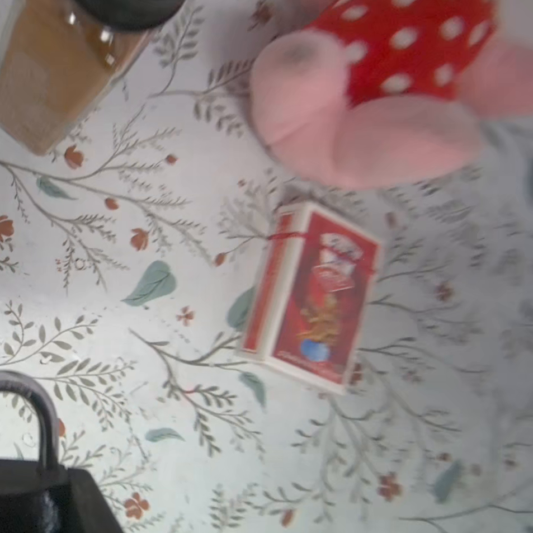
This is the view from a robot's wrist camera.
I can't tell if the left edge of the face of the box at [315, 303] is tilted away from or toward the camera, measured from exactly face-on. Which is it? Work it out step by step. Normal (right, down, forward): [0.71, -0.03, -0.70]
Result: toward
